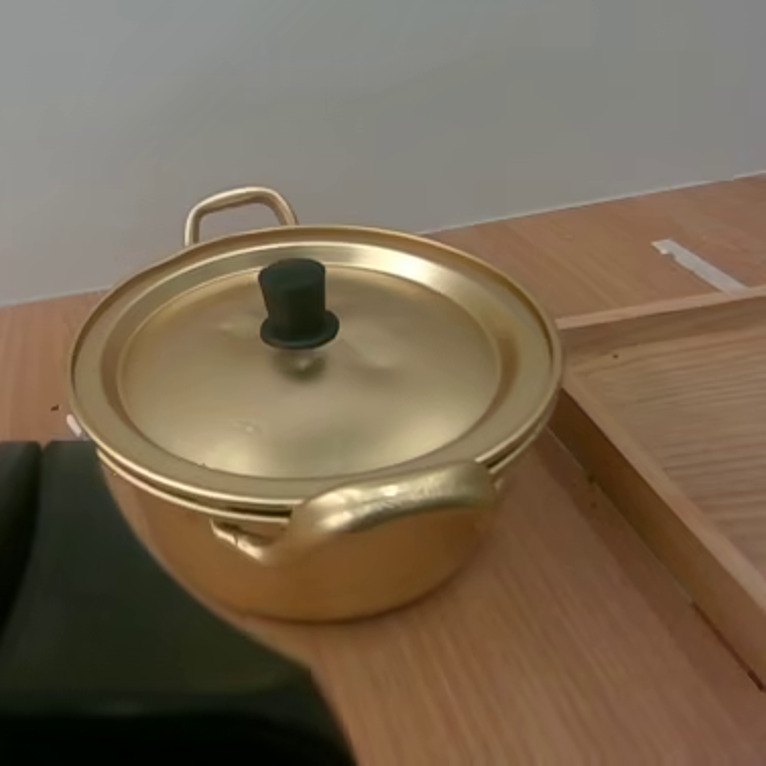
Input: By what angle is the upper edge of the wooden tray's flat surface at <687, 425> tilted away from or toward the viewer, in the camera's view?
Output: away by 52°
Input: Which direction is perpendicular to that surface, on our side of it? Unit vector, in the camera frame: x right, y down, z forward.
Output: (-0.01, -0.80, -0.60)
